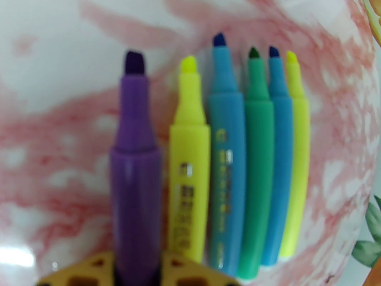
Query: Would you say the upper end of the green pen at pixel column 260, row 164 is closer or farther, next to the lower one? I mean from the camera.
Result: Closer
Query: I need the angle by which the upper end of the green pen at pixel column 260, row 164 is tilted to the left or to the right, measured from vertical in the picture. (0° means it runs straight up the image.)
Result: 1° right
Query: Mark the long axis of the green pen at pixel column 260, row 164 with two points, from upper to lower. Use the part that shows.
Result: column 252, row 47 and column 246, row 279
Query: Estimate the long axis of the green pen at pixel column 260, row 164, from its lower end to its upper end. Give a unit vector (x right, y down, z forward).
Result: (-0.04, -1.00, -0.08)
